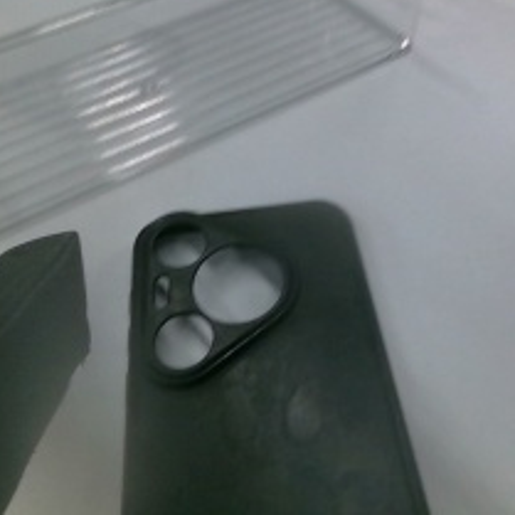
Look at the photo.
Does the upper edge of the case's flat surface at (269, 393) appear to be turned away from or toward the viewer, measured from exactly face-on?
Away.
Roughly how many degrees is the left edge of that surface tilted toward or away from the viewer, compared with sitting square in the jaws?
Away by 2 deg.
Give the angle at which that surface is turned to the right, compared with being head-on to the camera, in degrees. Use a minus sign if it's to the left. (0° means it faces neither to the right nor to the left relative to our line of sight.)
-2
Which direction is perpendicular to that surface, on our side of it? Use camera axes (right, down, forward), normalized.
x=-0.05, y=-0.55, z=-0.83
